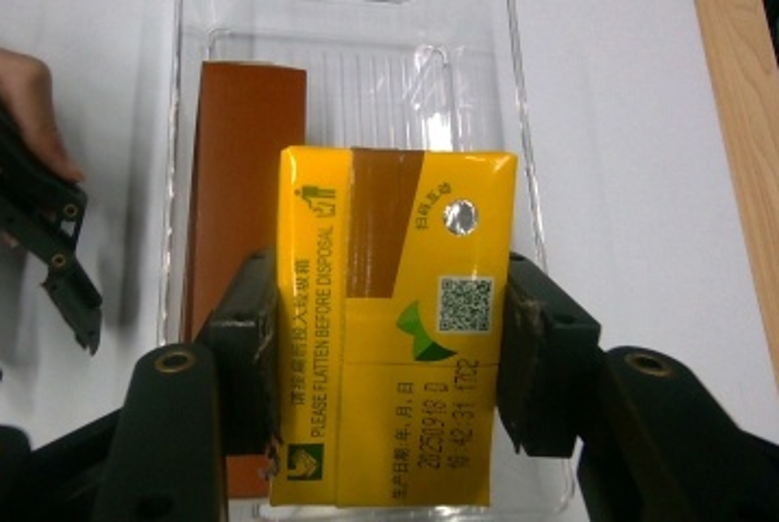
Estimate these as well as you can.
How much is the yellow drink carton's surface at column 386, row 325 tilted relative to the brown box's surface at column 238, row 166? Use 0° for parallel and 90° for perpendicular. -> 23 deg.
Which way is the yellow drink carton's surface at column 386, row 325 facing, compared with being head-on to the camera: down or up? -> Down.
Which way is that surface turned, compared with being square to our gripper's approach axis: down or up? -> Up.
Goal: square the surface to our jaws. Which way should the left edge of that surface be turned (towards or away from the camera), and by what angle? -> 0 deg.
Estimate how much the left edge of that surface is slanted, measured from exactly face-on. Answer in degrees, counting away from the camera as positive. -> -7
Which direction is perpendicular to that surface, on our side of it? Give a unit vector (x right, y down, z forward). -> [0.12, 0.15, -0.98]
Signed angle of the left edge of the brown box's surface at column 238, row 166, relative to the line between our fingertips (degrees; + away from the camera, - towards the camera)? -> -9
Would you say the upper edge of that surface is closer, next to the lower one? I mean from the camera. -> No.
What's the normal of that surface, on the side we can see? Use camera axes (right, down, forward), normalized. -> [0.27, -0.22, -0.94]
